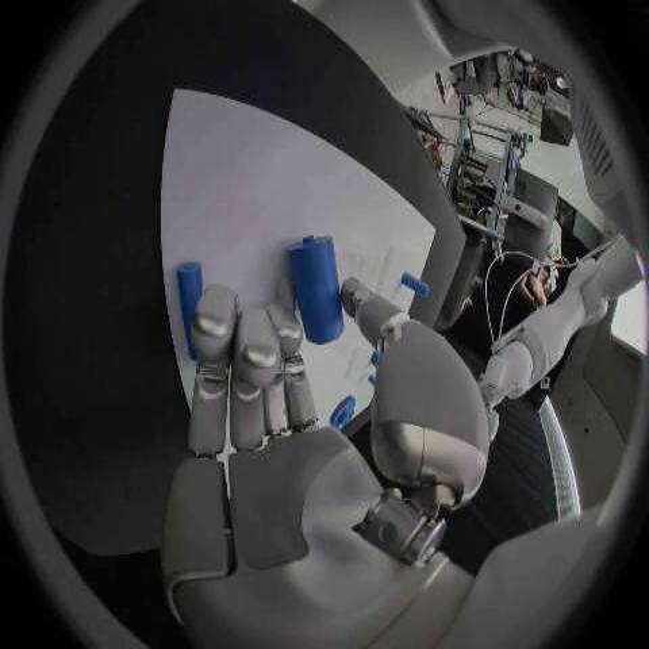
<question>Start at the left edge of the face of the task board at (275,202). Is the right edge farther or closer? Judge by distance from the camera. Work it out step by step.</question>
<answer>Normal (right, down, forward): x=0.62, y=0.49, z=-0.62
Result: Farther.</answer>
